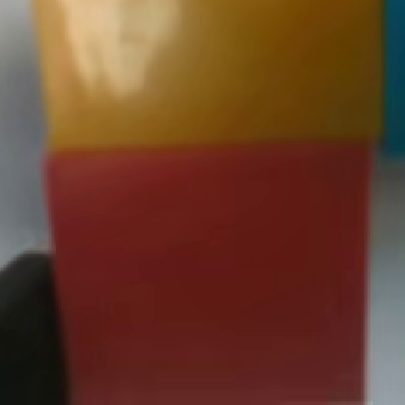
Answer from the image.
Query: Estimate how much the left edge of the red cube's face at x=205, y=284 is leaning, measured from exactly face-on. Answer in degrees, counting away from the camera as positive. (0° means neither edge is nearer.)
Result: 3
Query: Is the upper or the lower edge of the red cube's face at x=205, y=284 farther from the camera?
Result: lower
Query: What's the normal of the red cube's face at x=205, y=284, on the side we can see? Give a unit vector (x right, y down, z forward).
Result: x=-0.05, y=0.38, z=-0.92
